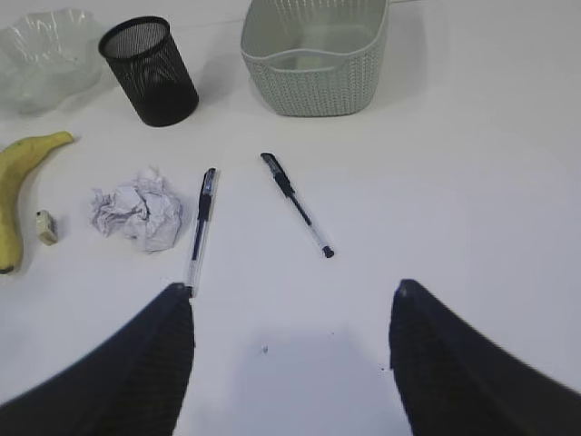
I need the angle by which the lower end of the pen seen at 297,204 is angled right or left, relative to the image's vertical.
right by 32 degrees

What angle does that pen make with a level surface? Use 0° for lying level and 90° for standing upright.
4 degrees

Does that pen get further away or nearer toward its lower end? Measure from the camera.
nearer

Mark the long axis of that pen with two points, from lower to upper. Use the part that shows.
330,257 and 264,151

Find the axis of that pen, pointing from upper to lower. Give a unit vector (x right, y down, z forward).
(0.44, 0.74, -0.51)

